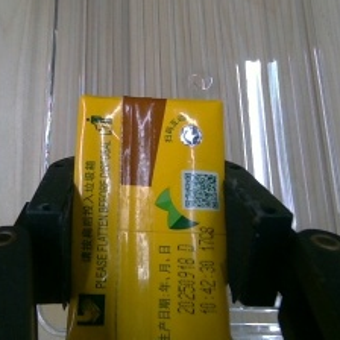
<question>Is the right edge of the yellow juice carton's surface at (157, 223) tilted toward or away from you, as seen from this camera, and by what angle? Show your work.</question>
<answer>Normal (right, down, forward): [0.17, -0.11, -0.98]
Result: Away by 8°.</answer>
